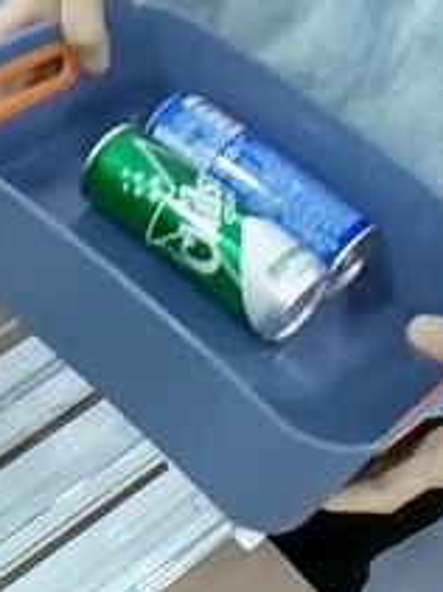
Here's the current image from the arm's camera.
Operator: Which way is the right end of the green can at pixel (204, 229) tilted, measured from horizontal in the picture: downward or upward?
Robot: downward
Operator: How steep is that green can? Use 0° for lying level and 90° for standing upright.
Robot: 1 degree
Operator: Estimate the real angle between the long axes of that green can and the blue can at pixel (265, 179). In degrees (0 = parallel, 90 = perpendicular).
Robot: 1 degree
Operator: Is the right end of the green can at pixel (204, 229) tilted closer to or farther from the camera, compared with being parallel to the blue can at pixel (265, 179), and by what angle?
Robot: 0 degrees
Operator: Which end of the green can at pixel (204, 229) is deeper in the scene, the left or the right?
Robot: the left end
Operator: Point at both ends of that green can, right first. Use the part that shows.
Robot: (311, 315) and (92, 149)
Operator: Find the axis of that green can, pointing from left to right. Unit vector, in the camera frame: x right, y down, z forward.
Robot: x=0.75, y=0.60, z=-0.28
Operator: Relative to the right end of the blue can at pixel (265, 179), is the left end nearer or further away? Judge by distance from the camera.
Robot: further away
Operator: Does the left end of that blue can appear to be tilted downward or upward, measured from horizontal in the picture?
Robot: upward
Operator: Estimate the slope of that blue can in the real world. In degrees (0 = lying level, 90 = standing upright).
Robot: 0 degrees
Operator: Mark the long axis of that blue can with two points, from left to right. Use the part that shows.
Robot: (156, 107) and (369, 257)
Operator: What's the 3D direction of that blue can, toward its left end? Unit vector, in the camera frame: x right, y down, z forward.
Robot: x=-0.76, y=-0.59, z=0.28
